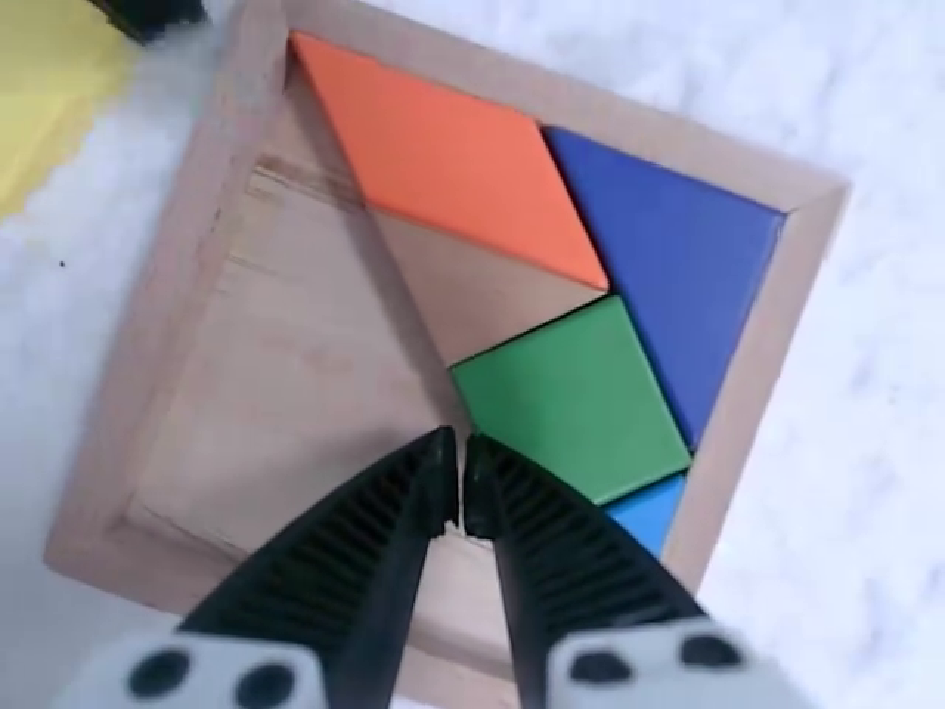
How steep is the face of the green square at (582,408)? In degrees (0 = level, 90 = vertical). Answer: 3°
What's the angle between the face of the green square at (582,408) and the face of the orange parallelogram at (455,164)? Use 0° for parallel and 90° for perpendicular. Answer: 2°
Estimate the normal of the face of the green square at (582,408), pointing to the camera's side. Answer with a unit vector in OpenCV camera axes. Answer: (-0.04, 0.05, -1.00)
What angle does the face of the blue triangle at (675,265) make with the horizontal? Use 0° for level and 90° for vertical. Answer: 1°
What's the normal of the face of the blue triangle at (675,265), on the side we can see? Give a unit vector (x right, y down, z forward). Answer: (0.02, 0.03, -1.00)
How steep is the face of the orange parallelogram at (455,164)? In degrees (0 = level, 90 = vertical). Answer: 3°
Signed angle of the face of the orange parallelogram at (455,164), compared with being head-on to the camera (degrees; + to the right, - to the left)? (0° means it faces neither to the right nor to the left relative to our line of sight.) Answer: -3
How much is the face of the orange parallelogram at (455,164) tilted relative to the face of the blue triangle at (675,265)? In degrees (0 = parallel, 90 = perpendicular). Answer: 2°
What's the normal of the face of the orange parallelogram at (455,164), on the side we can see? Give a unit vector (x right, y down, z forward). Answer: (-0.02, 0.02, -1.00)
